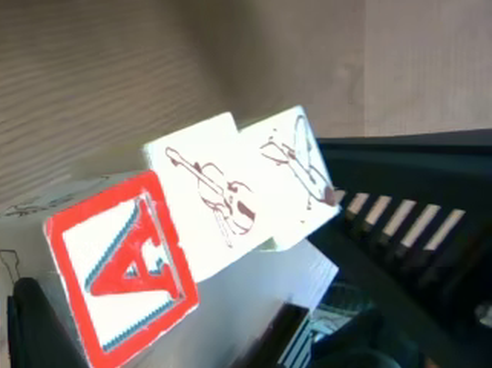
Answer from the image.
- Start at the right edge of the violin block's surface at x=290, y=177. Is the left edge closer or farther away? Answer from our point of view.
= closer
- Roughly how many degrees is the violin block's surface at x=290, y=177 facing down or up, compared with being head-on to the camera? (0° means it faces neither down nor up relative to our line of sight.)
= 6 degrees up
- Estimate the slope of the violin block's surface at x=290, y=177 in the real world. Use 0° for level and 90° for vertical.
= 26 degrees
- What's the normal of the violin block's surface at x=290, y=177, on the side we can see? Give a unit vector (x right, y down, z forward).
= (0.72, -0.05, -0.70)
